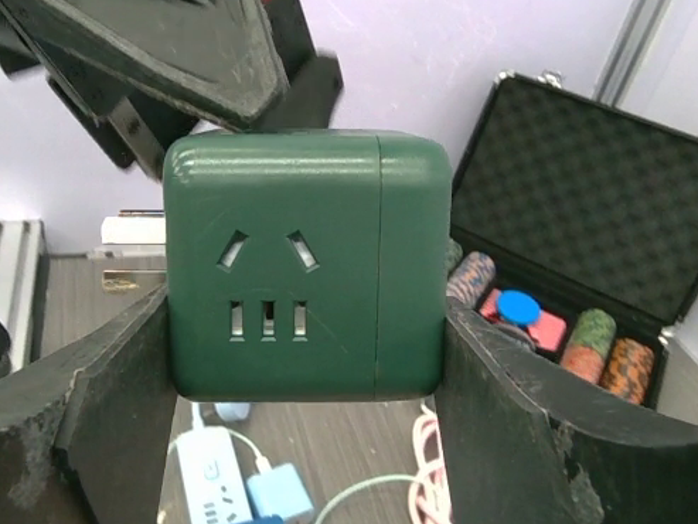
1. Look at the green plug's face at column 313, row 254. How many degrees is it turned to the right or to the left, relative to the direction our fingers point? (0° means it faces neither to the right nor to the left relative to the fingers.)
2° right
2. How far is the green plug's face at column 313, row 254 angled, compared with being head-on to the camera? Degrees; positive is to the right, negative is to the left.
1
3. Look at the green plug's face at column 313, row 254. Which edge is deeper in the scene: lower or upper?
lower
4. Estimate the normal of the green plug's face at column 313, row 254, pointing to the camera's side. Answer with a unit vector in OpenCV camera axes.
(0.08, 0.22, -0.97)
